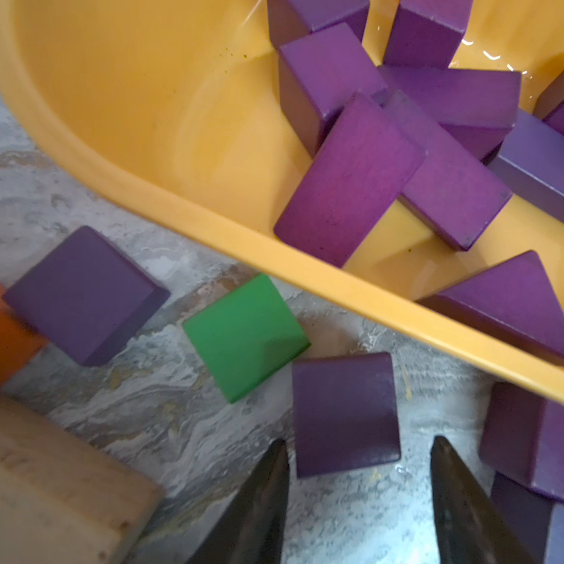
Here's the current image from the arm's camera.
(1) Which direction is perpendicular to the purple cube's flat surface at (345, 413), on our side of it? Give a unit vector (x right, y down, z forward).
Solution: (-0.05, -0.19, -0.98)
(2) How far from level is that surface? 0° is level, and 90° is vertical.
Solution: 1°
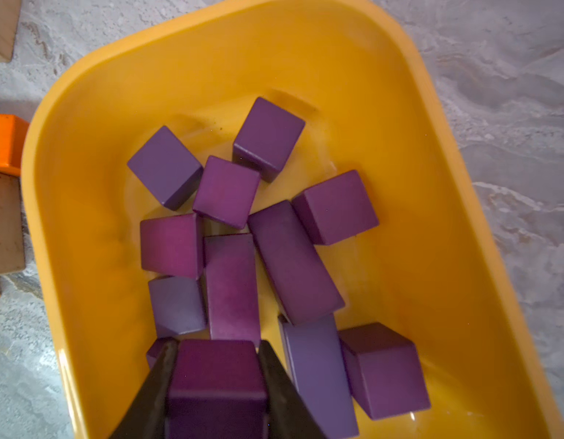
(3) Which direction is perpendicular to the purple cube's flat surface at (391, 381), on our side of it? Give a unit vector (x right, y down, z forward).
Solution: (0.21, -0.05, -0.98)
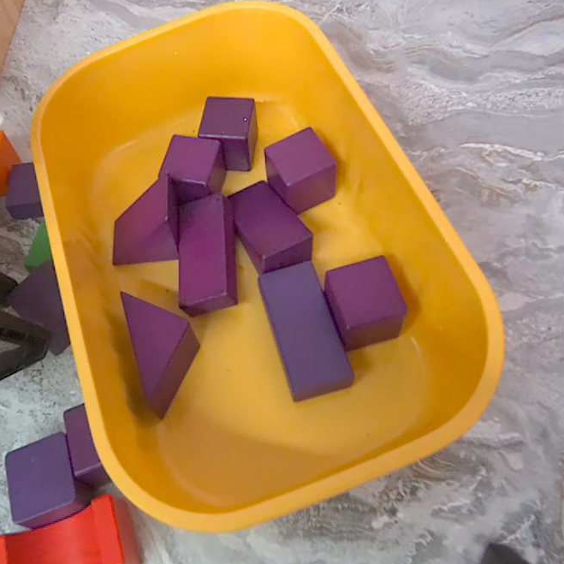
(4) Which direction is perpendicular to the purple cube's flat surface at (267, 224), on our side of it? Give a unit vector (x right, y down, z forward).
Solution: (-0.20, -0.71, -0.67)
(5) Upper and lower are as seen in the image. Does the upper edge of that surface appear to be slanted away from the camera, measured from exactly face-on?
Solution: yes
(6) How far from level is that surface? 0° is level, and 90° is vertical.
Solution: 21°
